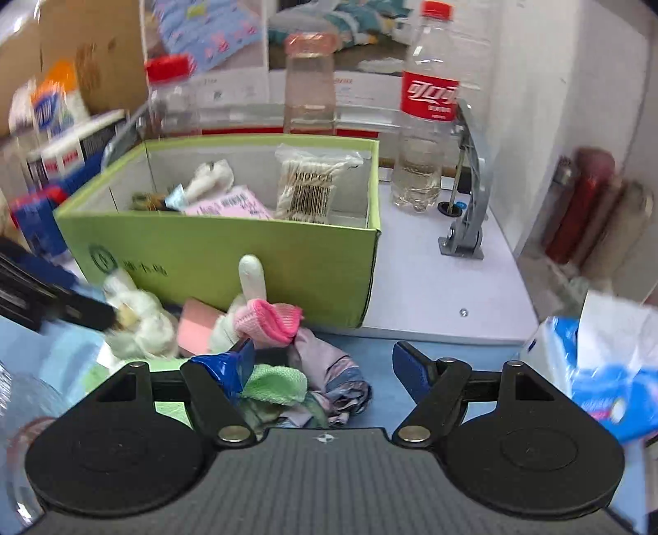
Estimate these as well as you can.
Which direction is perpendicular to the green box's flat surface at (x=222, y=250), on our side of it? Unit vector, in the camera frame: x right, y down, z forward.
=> [-0.14, 0.66, -0.74]
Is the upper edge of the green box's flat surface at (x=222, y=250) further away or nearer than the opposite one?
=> nearer
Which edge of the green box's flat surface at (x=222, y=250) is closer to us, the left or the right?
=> the right edge
